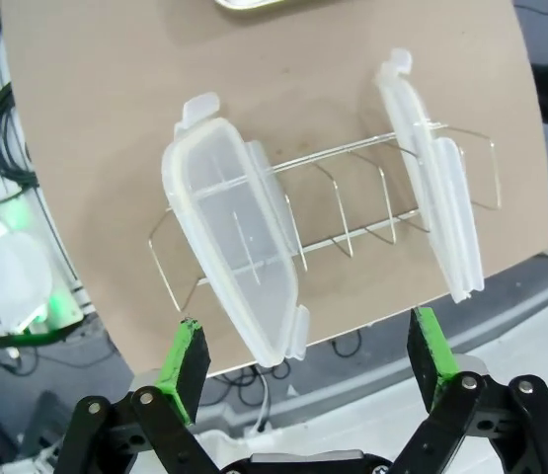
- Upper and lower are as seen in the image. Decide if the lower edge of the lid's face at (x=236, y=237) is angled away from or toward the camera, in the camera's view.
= Toward.
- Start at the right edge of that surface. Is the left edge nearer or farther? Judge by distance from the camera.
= Nearer.
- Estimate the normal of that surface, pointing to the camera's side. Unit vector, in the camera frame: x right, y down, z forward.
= [0.93, -0.28, -0.23]
